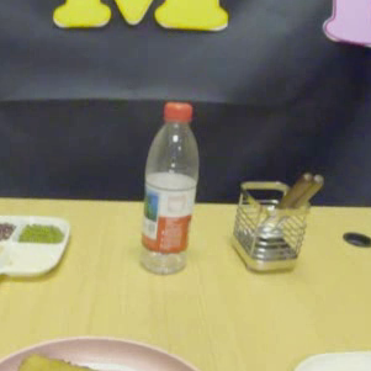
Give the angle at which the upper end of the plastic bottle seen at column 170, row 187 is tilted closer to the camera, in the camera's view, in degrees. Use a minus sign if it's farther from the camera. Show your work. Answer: Ends: upper column 177, row 102; lower column 162, row 273
Axis, lower to upper (right, down, forward): (0.09, -0.97, -0.24)
Result: 15
